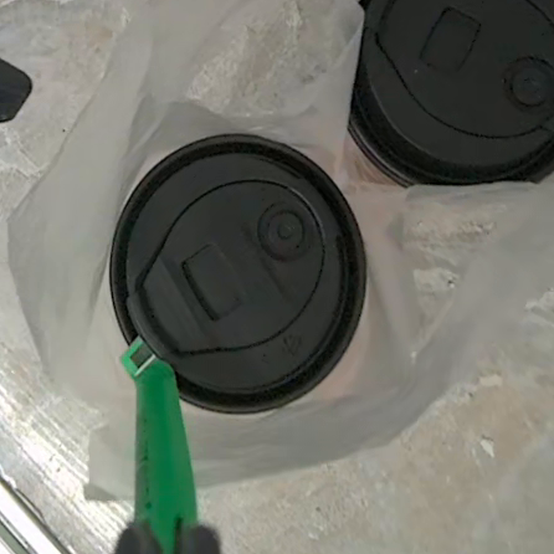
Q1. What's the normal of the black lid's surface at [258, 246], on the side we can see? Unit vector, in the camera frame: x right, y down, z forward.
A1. x=-0.01, y=-0.04, z=-1.00

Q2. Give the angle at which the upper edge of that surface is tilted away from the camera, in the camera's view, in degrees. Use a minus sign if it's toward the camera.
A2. 4

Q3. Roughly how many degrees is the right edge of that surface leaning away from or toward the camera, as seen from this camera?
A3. 1° toward the camera

